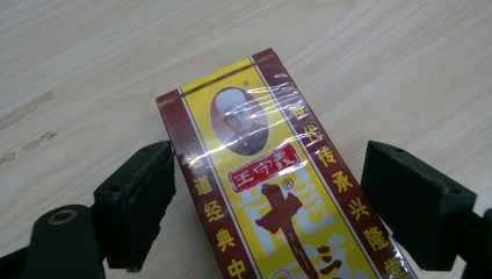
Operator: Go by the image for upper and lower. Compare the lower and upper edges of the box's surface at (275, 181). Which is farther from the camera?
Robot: The upper edge
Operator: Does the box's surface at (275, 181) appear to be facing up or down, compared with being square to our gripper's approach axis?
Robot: Up
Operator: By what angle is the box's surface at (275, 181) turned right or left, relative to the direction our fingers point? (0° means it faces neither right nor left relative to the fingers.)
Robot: 6 degrees left
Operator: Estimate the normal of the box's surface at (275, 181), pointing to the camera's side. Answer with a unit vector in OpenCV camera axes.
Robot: [-0.08, -0.32, -0.94]
